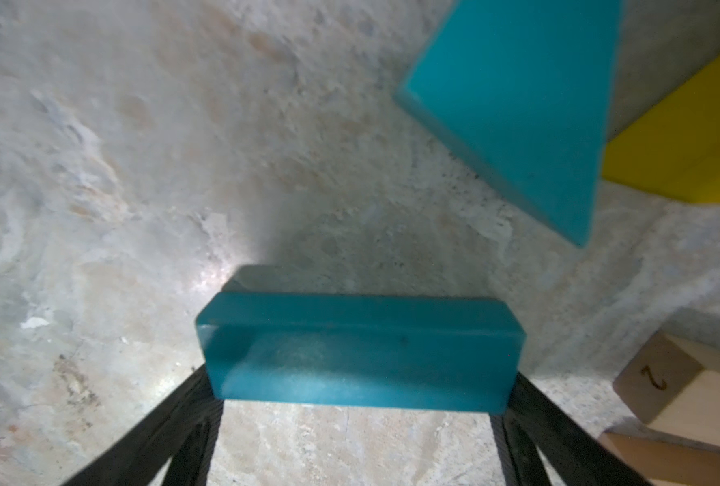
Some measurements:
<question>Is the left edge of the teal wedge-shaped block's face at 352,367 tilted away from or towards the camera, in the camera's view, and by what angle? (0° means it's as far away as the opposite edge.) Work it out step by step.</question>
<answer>Normal (right, down, forward): (-0.05, 0.36, -0.93)
Result: 6° away from the camera</answer>
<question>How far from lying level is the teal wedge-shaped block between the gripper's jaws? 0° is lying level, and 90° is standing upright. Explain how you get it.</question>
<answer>Ends: left 189,350; right 529,358
Axis, right to left (right, down, forward): (-1.00, 0.01, 0.06)
Up: (-0.01, 0.38, -0.93)
Result: 2°</answer>
